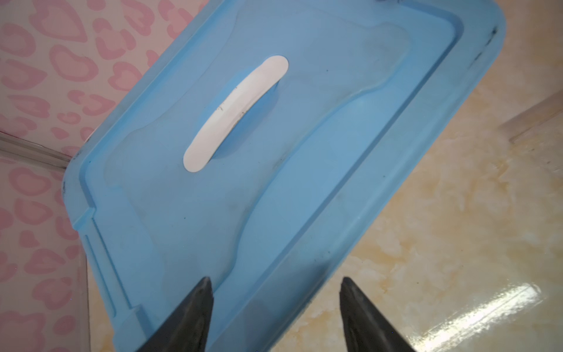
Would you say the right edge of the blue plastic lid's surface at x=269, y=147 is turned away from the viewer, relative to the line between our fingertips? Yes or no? No.
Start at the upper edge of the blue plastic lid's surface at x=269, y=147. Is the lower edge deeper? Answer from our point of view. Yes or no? No.
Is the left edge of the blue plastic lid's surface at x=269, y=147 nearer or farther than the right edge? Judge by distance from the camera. Farther.
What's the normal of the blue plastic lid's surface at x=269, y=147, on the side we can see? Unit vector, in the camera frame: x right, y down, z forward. x=-0.26, y=-0.30, z=-0.92
